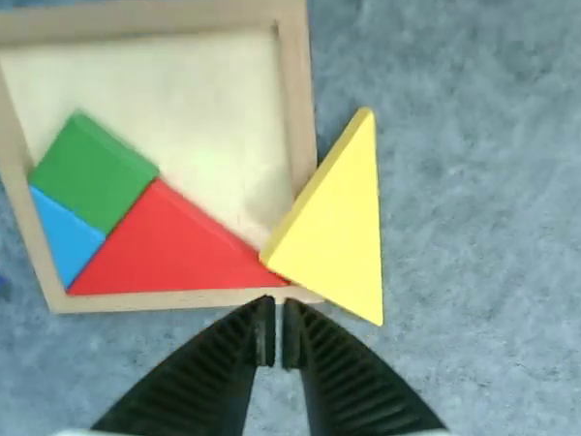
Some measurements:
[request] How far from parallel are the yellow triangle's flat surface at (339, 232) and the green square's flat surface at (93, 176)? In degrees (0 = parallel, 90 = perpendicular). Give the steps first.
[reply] Normal (right, down, forward): x=0.31, y=0.32, z=-0.89
Other normal: x=-0.08, y=0.33, z=-0.94
Result: 23°.
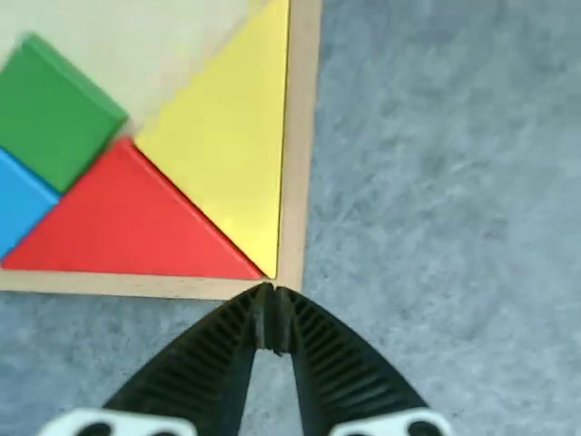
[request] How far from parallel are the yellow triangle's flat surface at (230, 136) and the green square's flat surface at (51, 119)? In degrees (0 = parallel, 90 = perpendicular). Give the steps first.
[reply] Normal (right, down, forward): x=0.03, y=0.25, z=-0.97
Other normal: x=-0.04, y=0.31, z=-0.95
Result: 6°.
